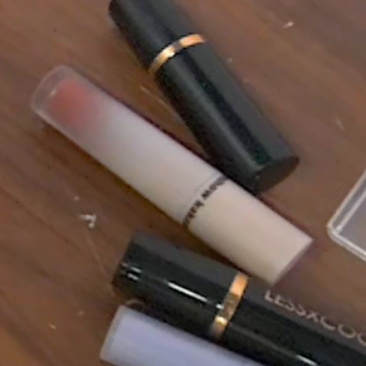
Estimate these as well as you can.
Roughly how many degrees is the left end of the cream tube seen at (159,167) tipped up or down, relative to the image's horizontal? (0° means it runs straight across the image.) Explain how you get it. Ends: left (42,80); right (292,266)
Result: up by 37°
